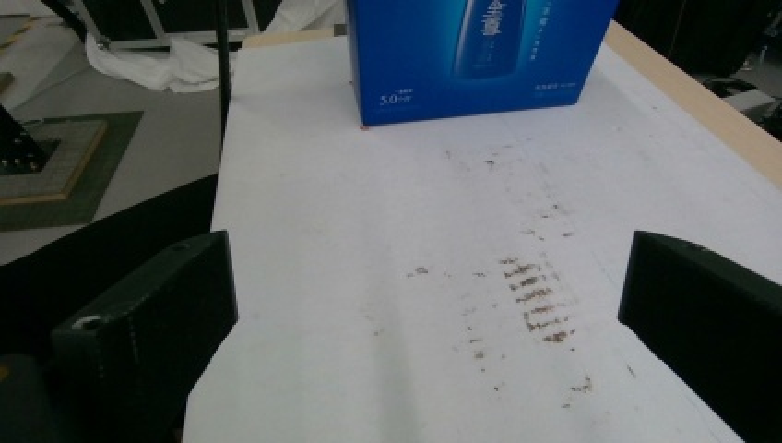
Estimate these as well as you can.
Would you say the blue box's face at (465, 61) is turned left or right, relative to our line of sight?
right
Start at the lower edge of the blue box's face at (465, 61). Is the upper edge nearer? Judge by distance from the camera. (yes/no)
yes
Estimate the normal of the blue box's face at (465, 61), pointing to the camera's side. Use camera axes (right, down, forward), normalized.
[0.16, 0.74, -0.65]
